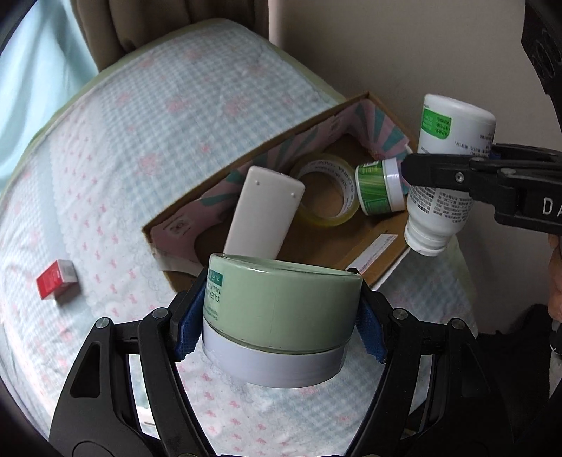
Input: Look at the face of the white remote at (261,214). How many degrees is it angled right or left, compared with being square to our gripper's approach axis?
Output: Right by 4 degrees.
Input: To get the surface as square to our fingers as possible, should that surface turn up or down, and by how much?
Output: Turn it up by 4 degrees.
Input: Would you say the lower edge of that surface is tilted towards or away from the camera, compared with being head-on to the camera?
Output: Away.
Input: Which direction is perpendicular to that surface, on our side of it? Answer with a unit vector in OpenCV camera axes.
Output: (0.07, 0.39, -0.92)
